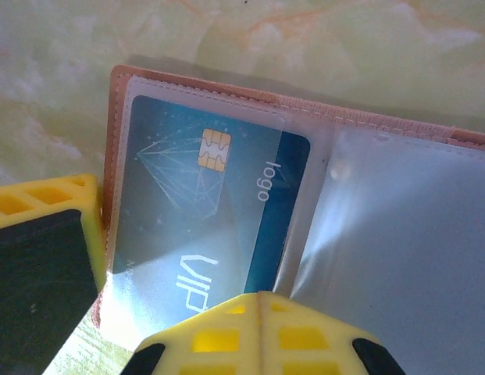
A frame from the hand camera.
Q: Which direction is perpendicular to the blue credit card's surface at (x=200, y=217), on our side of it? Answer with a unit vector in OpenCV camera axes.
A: [-0.37, 0.15, -0.91]
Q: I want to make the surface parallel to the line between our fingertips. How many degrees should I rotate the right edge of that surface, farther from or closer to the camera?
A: turn it 20 deg farther from the camera
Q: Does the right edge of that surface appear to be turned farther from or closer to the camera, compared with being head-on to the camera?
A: closer to the camera
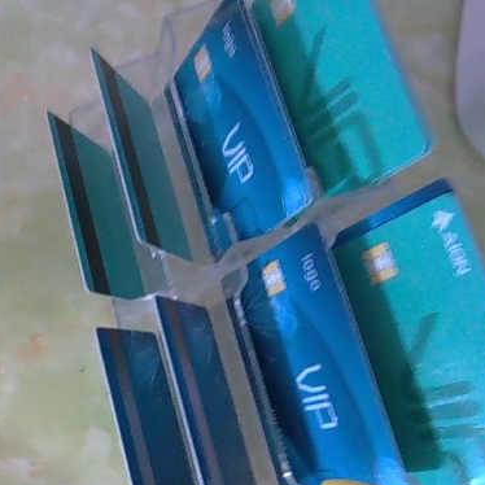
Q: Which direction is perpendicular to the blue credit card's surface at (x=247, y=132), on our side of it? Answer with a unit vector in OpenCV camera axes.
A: [-0.75, 0.03, -0.66]
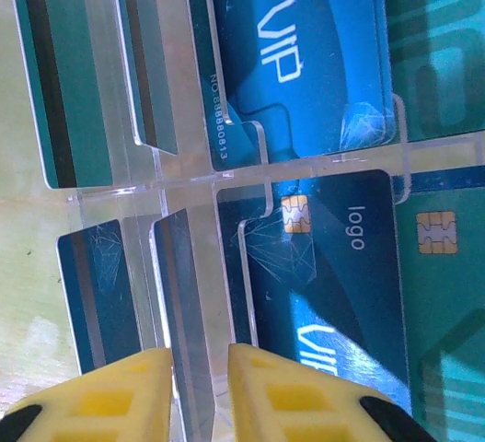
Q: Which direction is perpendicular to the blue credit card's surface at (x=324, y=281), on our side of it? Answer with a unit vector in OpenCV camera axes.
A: [-0.54, 0.17, -0.83]
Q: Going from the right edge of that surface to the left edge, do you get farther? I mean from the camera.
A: yes
